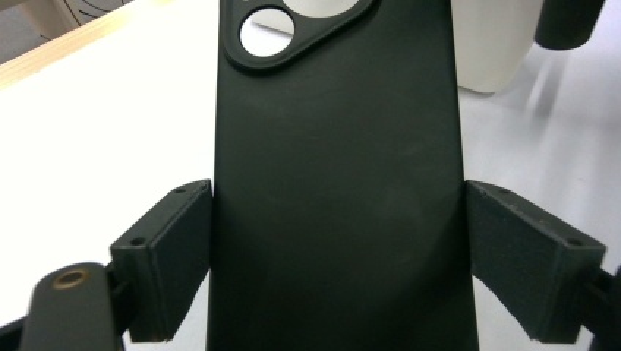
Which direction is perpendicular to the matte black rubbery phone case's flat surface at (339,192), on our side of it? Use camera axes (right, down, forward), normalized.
(-0.02, -0.10, -0.99)
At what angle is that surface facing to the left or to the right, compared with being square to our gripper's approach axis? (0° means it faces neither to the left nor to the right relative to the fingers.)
1° left
